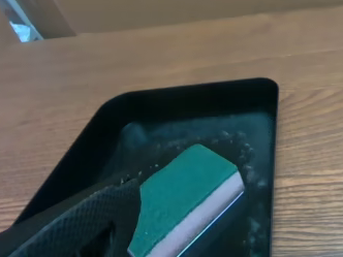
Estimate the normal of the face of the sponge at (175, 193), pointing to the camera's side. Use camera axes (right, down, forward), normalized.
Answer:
x=-0.31, y=-0.72, z=-0.62
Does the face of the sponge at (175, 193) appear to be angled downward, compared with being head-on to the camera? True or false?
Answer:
False.
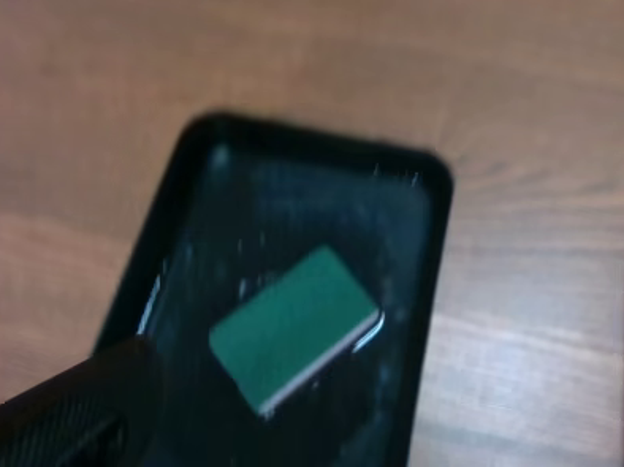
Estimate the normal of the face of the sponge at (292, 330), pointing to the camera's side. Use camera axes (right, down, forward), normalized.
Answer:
x=-0.09, y=-0.27, z=-0.96
